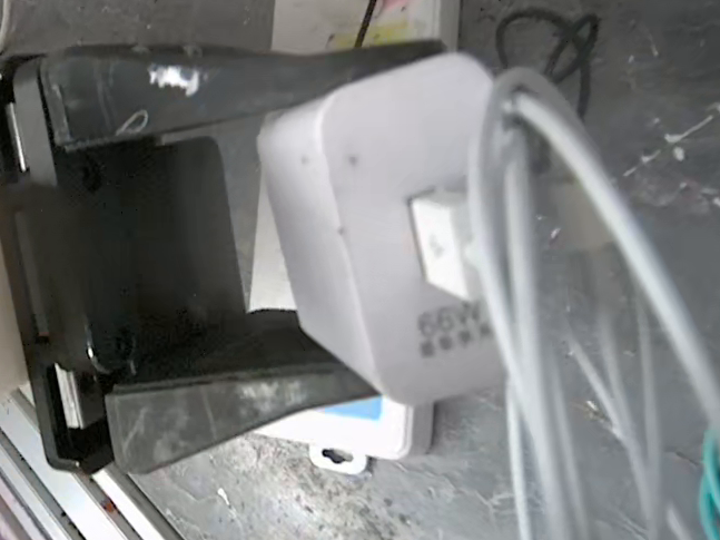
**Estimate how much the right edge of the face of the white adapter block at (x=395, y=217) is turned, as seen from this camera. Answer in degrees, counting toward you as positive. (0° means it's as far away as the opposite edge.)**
-23

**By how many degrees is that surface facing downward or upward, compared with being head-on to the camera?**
downward by 2 degrees

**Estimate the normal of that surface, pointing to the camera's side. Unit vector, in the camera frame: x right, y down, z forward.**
[0.35, 0.09, -0.93]

